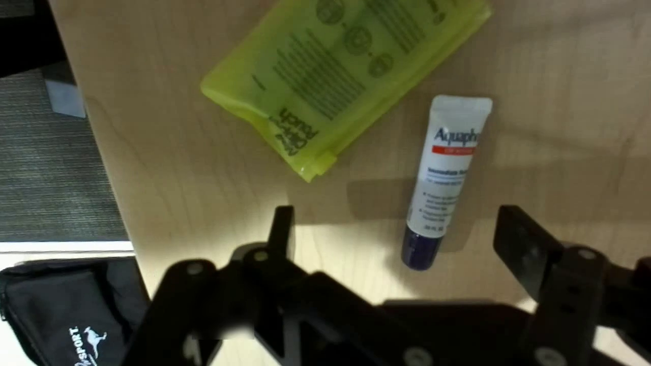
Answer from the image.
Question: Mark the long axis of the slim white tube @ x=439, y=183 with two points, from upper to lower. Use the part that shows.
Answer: x=465, y=93 and x=413, y=269

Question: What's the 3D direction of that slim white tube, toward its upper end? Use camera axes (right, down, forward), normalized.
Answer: (0.15, -0.91, -0.40)

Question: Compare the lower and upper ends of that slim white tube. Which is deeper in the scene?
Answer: the lower end

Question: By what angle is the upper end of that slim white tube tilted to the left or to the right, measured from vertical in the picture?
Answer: 17 deg to the right

